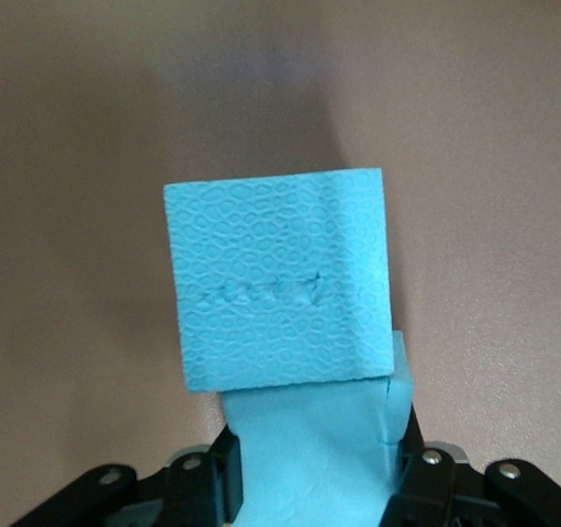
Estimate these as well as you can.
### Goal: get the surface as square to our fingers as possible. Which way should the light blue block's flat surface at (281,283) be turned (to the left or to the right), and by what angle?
turn it left by 1°

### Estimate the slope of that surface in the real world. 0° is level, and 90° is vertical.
3°

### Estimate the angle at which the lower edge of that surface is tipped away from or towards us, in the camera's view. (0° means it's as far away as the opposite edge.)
away by 6°

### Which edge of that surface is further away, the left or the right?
left

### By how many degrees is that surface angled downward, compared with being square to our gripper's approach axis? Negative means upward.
-3

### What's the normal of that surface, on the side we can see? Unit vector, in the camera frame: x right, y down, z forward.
(-0.14, 0.05, -0.99)

